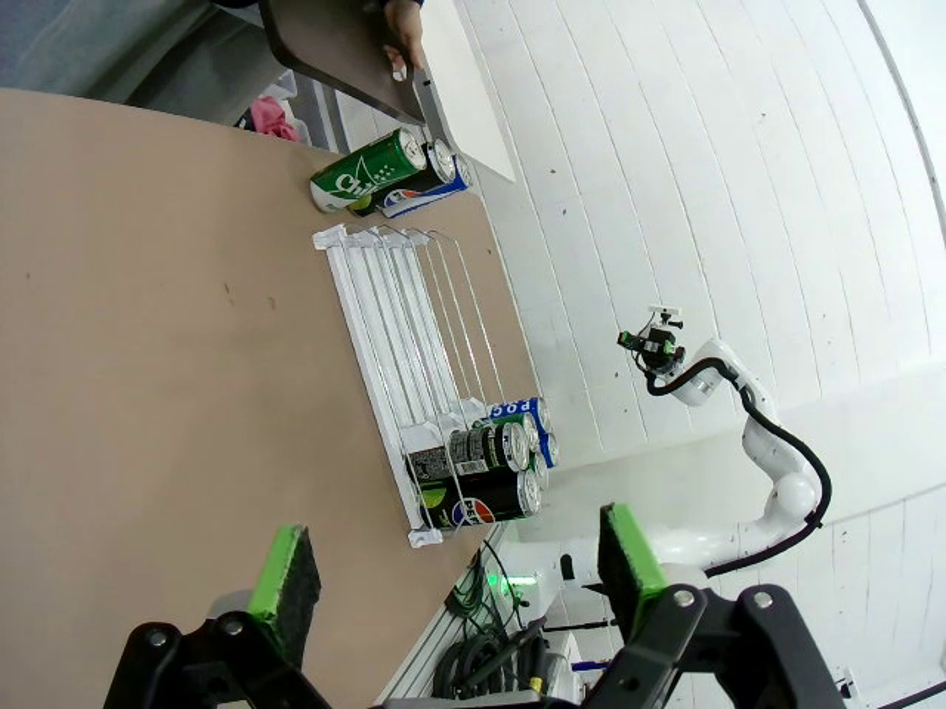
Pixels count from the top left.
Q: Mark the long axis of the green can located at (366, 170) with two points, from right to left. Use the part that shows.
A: (420, 144) and (313, 198)
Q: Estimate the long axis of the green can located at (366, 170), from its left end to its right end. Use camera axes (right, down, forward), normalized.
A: x=0.87, y=-0.22, z=-0.44
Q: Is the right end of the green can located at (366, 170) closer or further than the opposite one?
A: closer
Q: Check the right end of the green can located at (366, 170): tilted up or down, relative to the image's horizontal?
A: up
